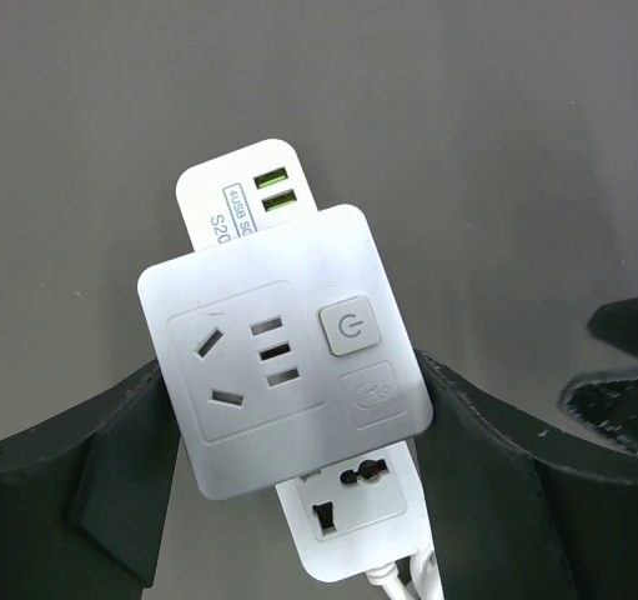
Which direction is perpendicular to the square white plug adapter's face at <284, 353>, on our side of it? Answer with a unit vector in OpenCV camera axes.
(0.08, -0.12, -0.99)
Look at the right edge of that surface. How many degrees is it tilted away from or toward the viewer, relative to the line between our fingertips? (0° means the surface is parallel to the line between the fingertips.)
away from the viewer by 3 deg
